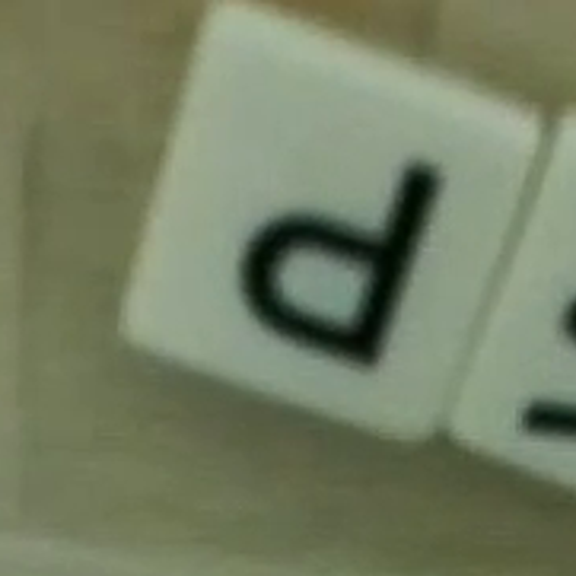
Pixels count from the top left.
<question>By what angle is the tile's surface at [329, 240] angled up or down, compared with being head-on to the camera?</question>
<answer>down by 15°</answer>
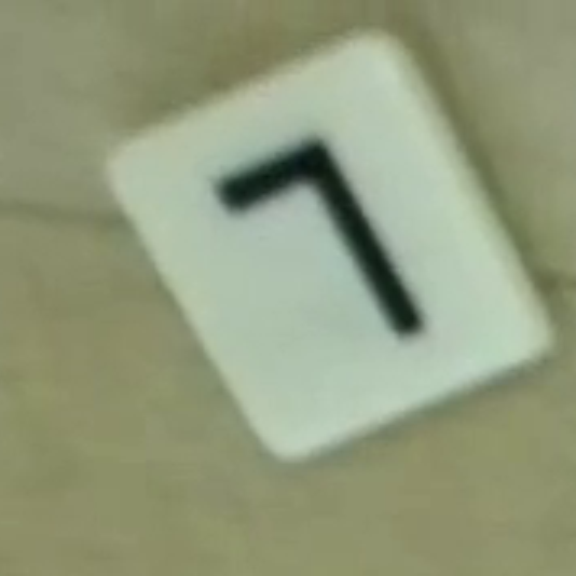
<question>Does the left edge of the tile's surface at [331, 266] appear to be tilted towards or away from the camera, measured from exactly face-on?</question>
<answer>away</answer>
